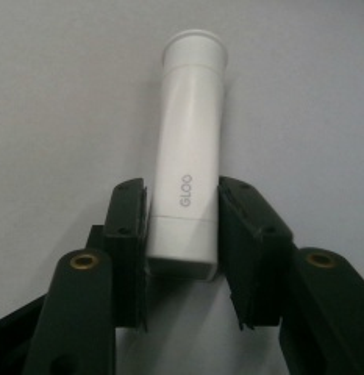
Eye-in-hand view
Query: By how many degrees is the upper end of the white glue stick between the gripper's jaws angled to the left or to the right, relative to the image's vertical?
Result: to the right by 3°
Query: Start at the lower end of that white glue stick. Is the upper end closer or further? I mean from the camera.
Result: further
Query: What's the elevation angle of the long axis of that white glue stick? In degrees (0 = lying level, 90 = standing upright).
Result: 7°
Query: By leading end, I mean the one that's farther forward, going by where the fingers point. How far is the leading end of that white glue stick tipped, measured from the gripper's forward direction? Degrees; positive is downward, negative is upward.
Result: -48
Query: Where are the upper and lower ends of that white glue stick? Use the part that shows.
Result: x=194, y=30 and x=182, y=278
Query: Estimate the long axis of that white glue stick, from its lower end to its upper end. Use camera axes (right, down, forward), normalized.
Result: [0.05, -0.91, 0.41]
